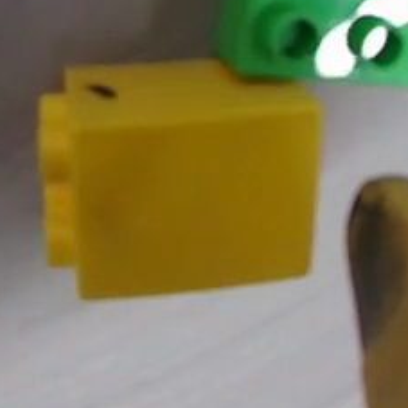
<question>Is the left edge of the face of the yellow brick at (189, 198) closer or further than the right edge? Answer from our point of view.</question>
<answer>closer</answer>
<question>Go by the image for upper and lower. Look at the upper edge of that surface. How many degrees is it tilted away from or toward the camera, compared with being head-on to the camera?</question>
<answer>toward the camera by 25°</answer>
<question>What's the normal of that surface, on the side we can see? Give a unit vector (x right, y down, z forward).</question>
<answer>x=0.18, y=0.43, z=-0.89</answer>
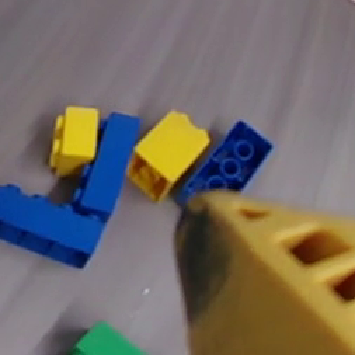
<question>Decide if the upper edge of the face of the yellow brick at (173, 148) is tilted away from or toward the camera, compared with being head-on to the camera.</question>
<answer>away from the camera</answer>
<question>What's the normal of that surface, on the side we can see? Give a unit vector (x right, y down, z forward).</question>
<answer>x=0.29, y=-0.39, z=-0.87</answer>
